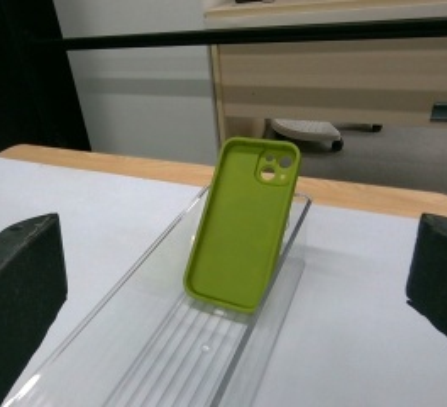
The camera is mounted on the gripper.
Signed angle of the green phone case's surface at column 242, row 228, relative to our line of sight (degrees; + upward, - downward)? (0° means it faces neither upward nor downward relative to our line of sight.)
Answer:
16
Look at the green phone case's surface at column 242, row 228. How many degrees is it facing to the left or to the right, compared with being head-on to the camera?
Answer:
Left by 14 degrees.
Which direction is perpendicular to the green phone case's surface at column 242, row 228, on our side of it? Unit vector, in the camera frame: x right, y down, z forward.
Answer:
(-0.27, -0.33, -0.90)
